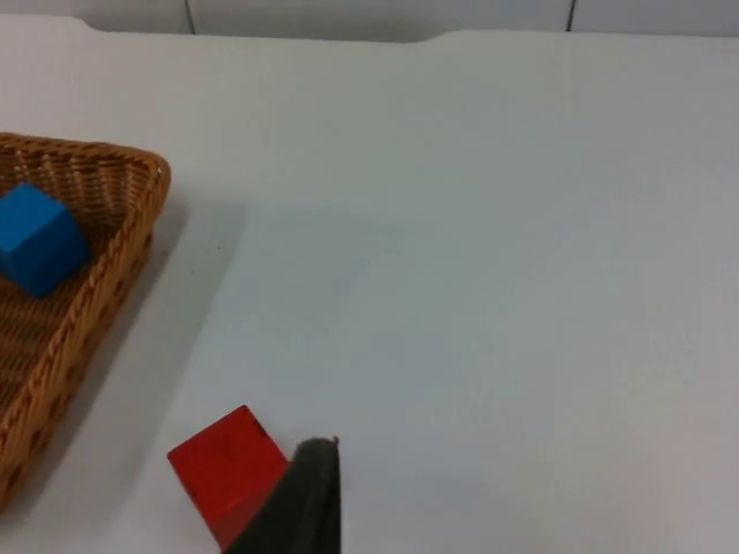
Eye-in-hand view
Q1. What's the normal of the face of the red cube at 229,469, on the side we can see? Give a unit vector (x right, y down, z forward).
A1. (-0.05, -0.66, -0.75)

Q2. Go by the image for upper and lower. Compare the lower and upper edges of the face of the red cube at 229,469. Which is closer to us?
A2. the lower edge

